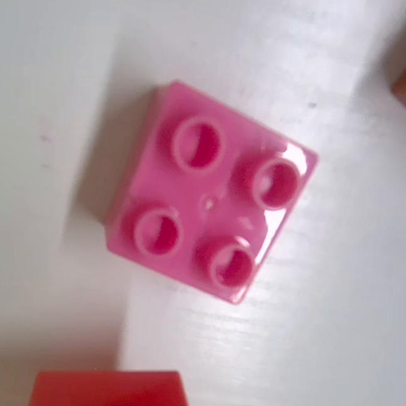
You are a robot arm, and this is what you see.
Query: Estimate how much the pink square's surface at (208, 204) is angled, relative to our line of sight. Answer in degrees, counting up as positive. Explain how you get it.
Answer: Normal (right, down, forward): [0.19, 0.16, -0.97]
Result: -10
